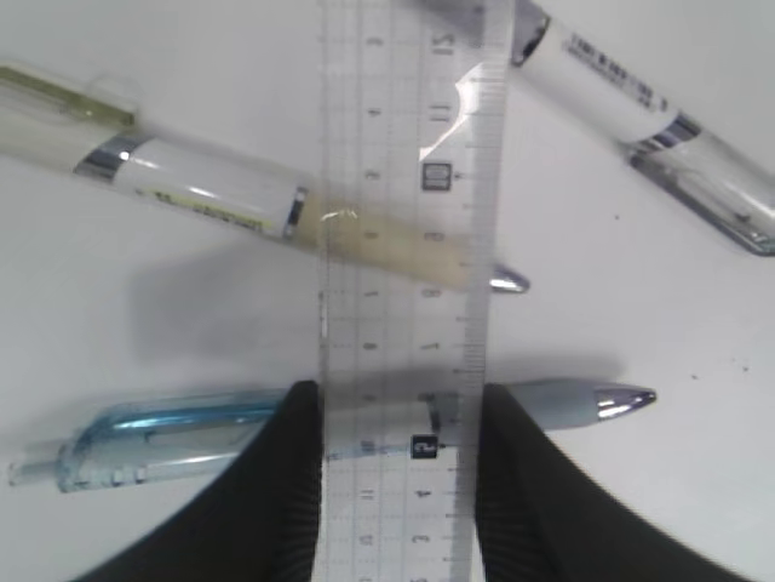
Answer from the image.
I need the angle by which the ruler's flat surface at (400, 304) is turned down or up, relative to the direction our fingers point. Up by 7 degrees
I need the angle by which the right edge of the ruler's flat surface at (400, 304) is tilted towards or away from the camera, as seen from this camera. Towards by 1 degree
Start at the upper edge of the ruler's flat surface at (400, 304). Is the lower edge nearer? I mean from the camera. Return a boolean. False
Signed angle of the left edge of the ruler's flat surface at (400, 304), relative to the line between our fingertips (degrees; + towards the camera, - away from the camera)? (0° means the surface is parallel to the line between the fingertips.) -2
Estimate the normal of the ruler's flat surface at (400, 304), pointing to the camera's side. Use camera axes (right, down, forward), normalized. (-0.04, 0.27, -0.96)
